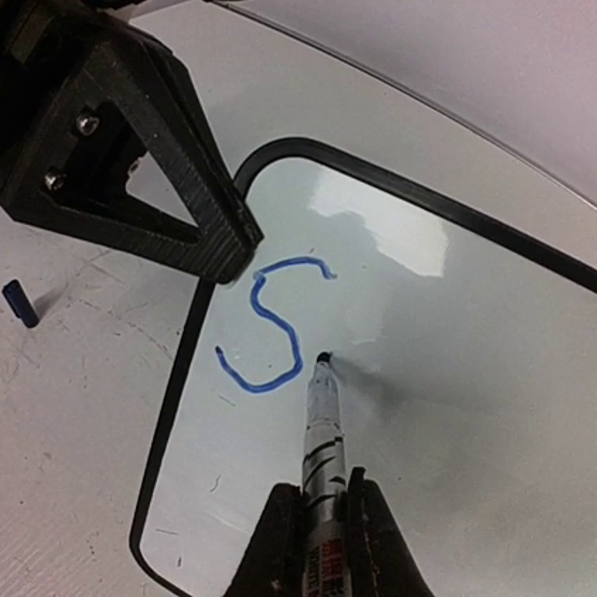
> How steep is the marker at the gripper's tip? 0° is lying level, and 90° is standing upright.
30°
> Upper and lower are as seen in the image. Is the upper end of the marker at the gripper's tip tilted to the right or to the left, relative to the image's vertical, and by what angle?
1° left
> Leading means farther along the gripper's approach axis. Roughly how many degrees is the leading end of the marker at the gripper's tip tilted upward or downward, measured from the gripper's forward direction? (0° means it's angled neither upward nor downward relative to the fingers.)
7° down
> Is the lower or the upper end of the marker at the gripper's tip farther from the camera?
upper
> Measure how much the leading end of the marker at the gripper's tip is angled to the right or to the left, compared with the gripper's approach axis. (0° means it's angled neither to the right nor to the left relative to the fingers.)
0°
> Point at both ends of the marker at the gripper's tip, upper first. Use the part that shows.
(323, 352) and (325, 596)
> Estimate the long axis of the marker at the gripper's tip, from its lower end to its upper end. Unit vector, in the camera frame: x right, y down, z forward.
[0.04, -0.41, 0.91]
